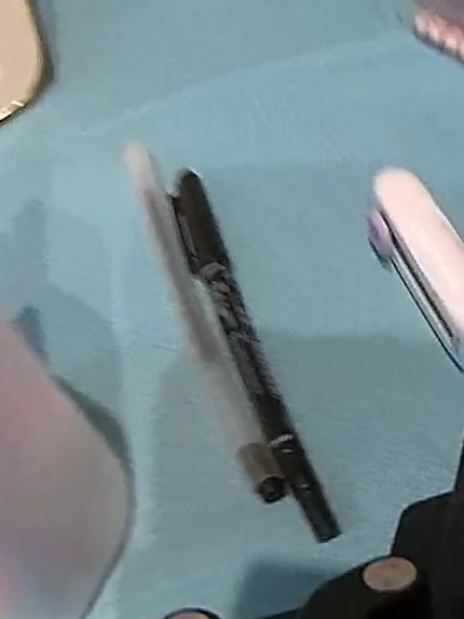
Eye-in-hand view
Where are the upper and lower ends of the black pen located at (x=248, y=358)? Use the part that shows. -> (x=180, y=172) and (x=332, y=538)
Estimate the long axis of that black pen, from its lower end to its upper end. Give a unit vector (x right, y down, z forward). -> [-0.31, -0.76, 0.57]
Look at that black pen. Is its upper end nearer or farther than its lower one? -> farther
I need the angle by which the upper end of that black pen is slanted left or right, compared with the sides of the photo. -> left by 23 degrees
